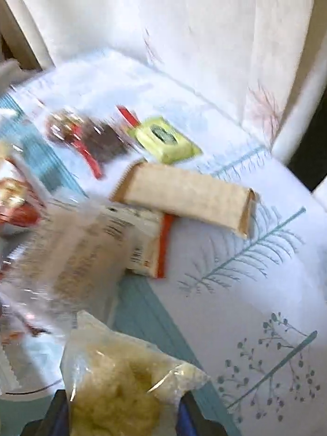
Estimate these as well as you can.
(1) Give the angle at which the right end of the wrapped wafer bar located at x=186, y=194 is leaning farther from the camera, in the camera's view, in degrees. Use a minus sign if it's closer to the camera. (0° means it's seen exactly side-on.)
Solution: -11
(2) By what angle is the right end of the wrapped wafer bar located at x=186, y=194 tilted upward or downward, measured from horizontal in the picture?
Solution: 15 degrees downward.
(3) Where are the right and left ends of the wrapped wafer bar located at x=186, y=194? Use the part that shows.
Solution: x=253, y=215 and x=118, y=178
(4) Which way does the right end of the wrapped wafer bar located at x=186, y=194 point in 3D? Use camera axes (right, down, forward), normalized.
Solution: [0.94, 0.26, -0.23]
